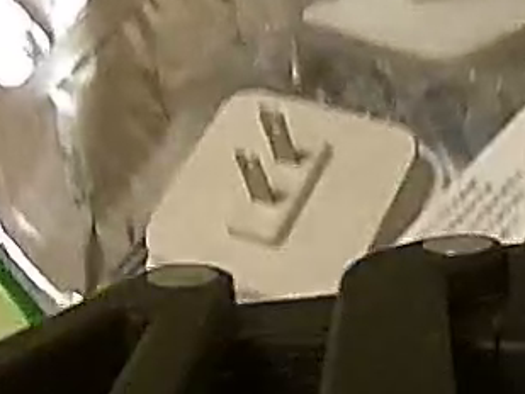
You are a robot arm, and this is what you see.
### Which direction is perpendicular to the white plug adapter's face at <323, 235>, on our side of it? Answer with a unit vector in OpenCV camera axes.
[-0.25, -0.59, -0.77]

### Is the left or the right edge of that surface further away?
the left edge

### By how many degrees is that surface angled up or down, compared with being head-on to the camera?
up by 35°

